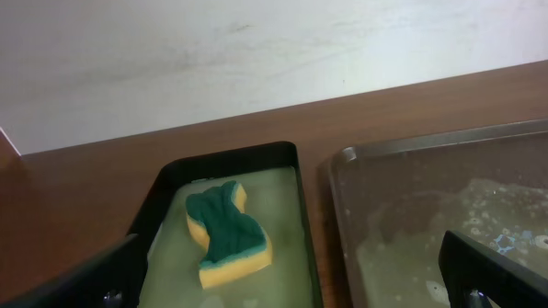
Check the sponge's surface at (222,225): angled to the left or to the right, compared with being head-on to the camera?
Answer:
To the left.
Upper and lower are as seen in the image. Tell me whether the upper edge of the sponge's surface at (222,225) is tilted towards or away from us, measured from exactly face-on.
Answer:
Away from us.
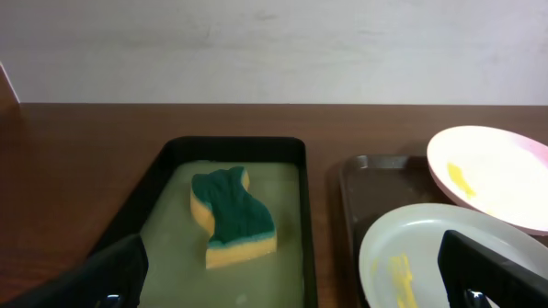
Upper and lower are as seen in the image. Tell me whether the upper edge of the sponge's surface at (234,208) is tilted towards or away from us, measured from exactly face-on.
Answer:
Away from us.
